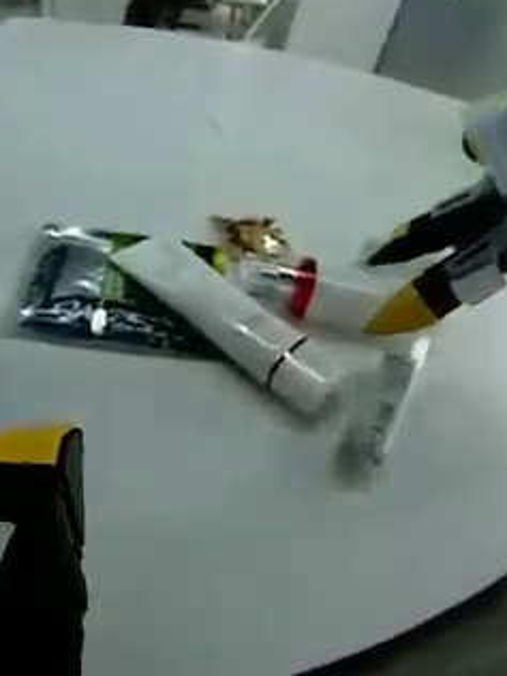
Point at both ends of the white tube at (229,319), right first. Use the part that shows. (332,400) and (130,233)
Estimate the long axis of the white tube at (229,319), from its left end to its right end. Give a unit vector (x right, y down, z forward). [0.72, 0.57, -0.39]
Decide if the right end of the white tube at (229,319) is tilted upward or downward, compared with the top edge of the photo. downward
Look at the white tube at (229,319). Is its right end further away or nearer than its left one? nearer
